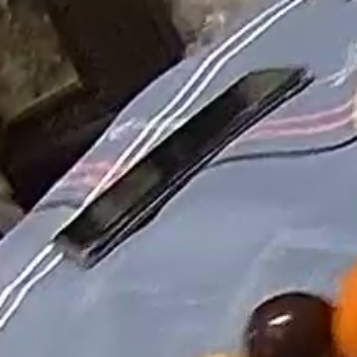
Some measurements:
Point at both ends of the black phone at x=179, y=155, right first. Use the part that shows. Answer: x=297, y=59 and x=68, y=257
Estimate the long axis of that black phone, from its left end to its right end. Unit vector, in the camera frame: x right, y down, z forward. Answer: [0.74, -0.62, 0.25]
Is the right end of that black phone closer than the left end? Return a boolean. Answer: false
